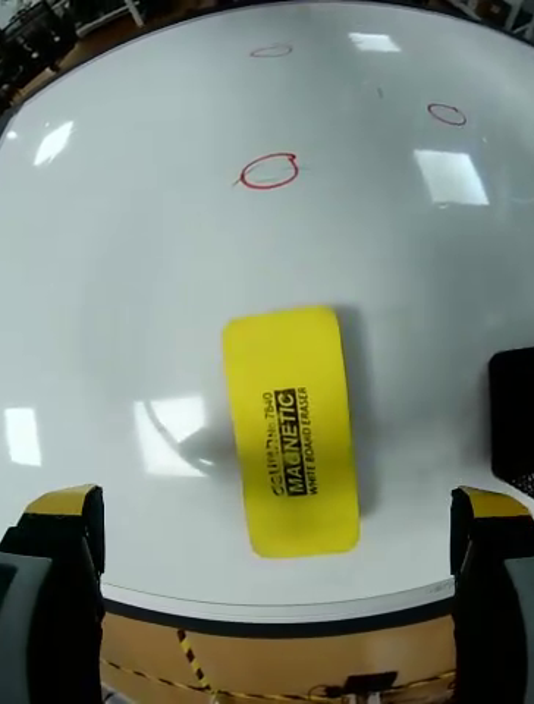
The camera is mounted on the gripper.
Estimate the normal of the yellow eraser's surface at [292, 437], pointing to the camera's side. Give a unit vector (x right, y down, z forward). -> x=-0.18, y=-0.09, z=-0.98
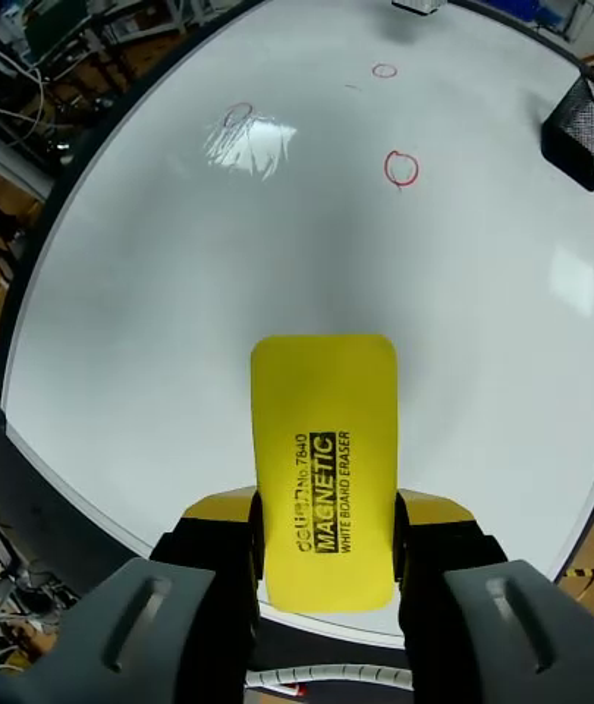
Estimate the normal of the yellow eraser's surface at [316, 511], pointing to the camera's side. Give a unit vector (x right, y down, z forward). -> x=-0.10, y=-0.12, z=-0.99
